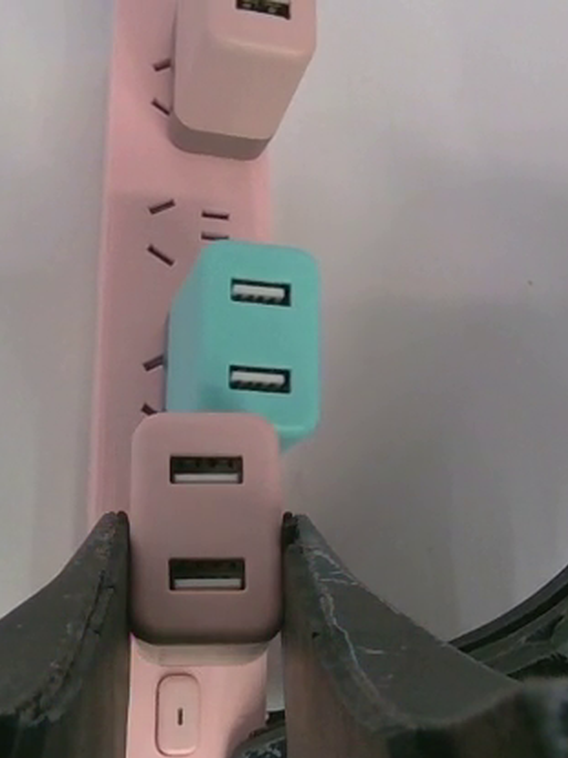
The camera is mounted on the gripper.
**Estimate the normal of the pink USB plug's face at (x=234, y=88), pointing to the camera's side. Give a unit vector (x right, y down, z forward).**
[-0.05, 0.91, -0.40]

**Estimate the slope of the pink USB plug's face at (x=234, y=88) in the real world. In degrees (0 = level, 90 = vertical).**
83°.

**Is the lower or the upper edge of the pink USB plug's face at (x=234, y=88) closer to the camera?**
Upper.

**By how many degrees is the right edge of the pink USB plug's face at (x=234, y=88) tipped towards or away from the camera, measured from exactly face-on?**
Towards by 5°.

